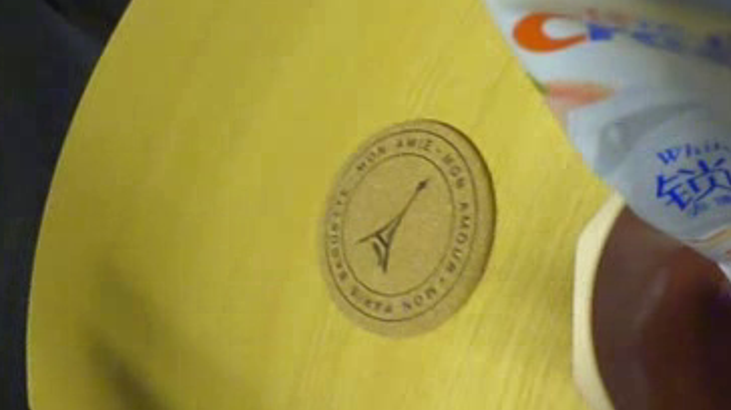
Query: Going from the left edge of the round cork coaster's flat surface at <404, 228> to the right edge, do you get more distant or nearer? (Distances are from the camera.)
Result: Nearer
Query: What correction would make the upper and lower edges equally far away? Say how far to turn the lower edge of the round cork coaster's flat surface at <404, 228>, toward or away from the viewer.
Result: Turn it 14° away from the viewer
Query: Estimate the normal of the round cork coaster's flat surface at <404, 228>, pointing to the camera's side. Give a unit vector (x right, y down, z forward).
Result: x=-0.67, y=-0.22, z=-0.70
